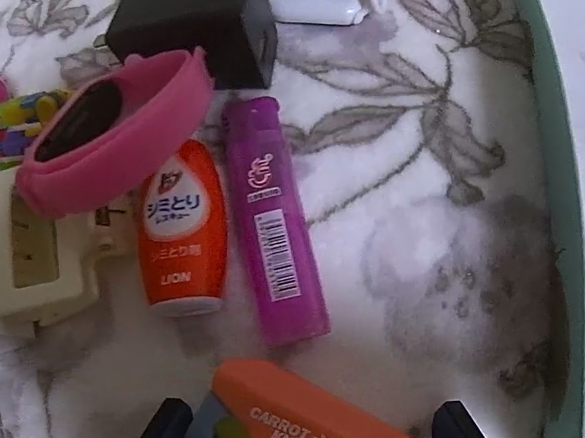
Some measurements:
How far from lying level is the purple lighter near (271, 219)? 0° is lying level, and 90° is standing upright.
0 deg.
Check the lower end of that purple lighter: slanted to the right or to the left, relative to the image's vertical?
To the right.
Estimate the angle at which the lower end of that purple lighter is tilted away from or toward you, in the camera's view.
21 deg toward me.
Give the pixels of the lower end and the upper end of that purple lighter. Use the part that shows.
(299, 340) and (244, 99)
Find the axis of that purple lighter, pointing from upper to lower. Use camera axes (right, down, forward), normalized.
(0.22, 0.92, -0.33)
